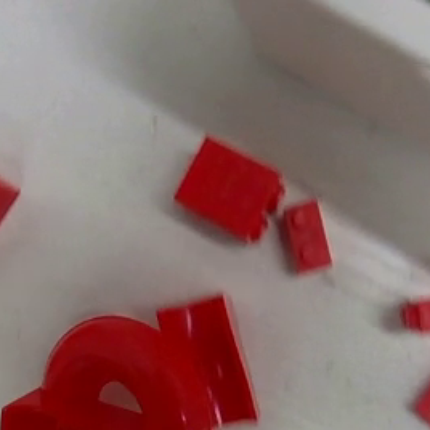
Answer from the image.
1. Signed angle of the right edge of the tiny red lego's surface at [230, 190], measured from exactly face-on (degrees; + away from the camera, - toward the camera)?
-6
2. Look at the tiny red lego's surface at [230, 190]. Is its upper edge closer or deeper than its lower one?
Deeper
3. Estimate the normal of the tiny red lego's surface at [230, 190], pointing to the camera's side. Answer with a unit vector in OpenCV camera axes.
(-0.12, -0.13, -0.98)
